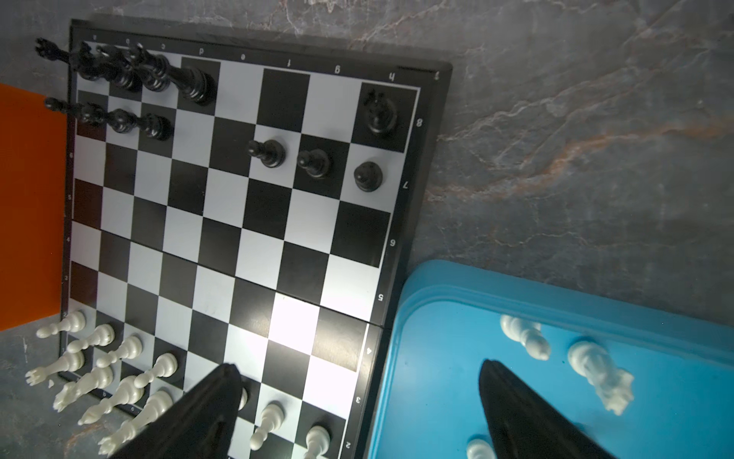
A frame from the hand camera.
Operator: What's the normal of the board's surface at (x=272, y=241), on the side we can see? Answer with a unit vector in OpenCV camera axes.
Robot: [-0.21, 0.10, -0.97]
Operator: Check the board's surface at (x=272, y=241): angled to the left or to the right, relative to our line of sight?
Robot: left
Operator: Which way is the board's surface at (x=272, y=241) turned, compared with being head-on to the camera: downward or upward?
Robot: down
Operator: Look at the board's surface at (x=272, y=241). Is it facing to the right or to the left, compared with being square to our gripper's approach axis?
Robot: left
